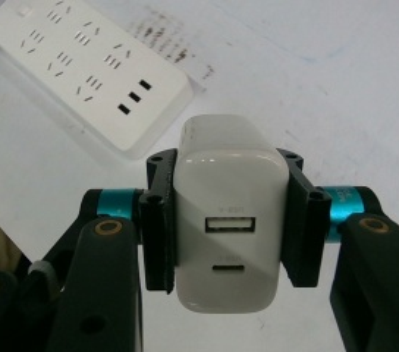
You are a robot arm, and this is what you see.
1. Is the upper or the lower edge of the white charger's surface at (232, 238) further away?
lower
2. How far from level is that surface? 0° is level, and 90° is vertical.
33 deg
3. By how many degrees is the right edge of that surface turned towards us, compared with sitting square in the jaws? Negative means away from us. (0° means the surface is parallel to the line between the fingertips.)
-1
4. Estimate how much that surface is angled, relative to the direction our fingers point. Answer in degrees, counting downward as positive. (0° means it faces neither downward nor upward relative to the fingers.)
1
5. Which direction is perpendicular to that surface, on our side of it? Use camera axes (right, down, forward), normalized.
(0.05, 0.33, -0.94)
